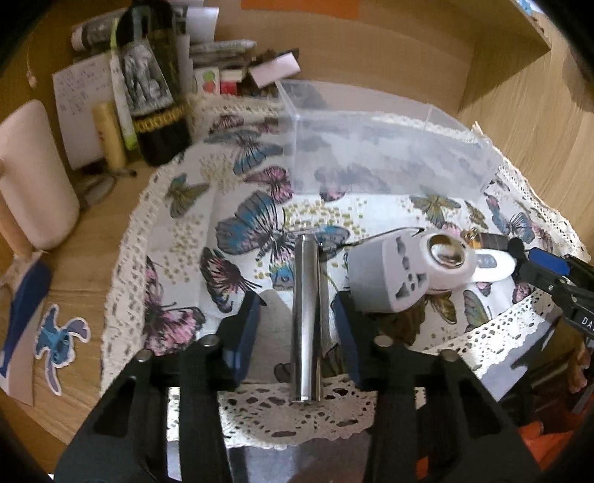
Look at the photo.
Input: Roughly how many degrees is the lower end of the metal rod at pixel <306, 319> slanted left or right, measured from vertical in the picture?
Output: 0°
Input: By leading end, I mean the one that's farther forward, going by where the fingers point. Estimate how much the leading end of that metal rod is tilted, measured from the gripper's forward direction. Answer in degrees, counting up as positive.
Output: 33
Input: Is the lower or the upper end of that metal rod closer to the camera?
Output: the lower end
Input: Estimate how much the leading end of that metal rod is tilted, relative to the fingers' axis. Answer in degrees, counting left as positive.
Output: -2
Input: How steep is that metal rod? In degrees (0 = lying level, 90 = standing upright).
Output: 1°
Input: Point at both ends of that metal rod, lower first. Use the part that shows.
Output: <305, 402> and <306, 235>
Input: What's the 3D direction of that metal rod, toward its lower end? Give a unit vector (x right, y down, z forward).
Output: x=-0.03, y=0.75, z=-0.66
